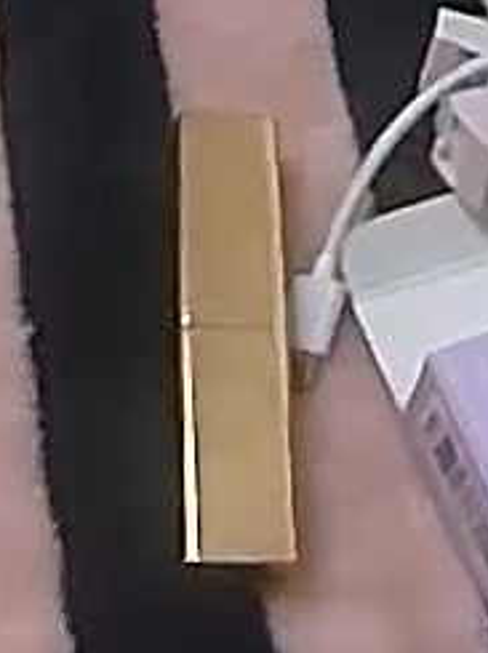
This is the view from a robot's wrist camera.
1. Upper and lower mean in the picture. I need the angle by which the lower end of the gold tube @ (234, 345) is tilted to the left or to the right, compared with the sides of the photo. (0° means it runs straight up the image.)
right by 2 degrees
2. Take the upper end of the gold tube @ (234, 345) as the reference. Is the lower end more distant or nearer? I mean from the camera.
nearer
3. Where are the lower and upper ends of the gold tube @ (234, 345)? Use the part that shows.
(243, 577) and (227, 109)
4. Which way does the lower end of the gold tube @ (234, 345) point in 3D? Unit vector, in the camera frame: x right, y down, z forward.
[0.03, 0.93, -0.37]
